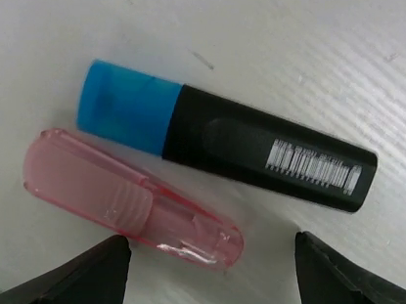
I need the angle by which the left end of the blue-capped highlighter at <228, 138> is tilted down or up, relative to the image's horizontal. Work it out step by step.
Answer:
Ends: left <82, 91>; right <370, 185>
Result: 18 deg up
